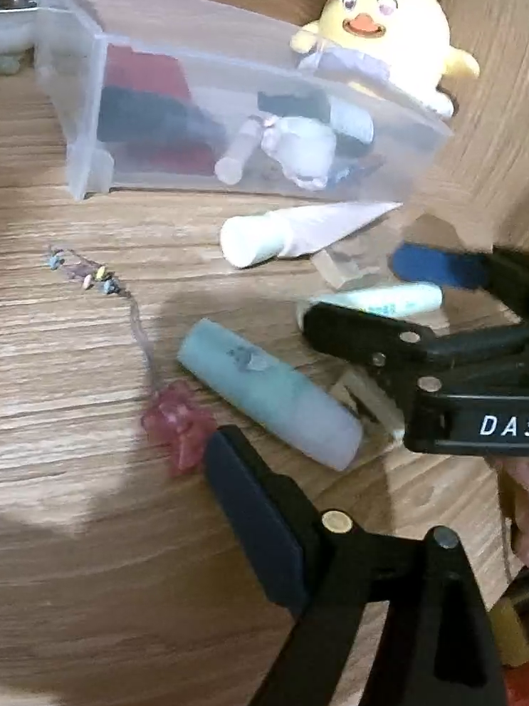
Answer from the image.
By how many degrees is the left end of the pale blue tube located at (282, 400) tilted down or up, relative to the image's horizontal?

35 degrees up

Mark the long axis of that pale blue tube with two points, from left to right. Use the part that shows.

(185, 334) and (374, 467)

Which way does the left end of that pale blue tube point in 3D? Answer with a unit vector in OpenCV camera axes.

[-0.84, -0.54, -0.05]

